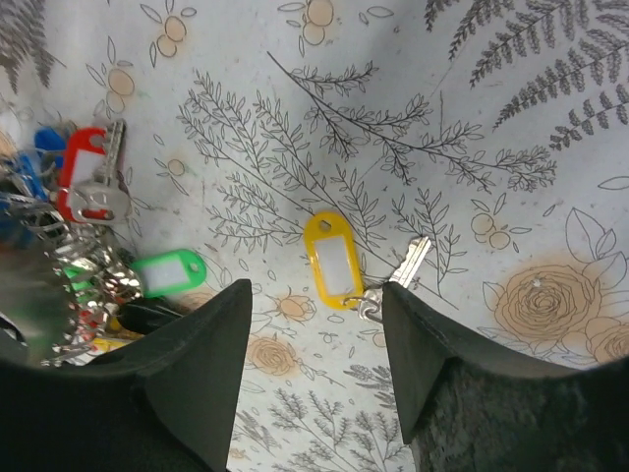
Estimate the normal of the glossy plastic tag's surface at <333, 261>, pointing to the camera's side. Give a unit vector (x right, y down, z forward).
x=-0.23, y=0.41, z=-0.88
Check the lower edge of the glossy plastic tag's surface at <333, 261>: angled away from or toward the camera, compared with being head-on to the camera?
away
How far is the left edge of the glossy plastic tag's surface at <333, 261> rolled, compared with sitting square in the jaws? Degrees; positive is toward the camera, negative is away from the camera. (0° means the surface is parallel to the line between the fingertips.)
-12
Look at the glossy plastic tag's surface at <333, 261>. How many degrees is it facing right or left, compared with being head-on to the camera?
12 degrees left
